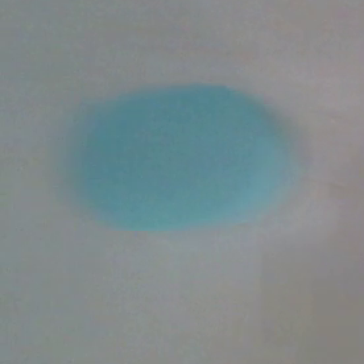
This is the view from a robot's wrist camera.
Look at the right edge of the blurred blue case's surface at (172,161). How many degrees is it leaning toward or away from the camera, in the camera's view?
toward by 21°
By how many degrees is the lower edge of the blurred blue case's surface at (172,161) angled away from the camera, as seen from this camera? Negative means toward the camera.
-2
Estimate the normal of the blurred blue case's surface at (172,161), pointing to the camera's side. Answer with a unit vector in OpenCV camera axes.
[-0.34, 0.00, -0.94]
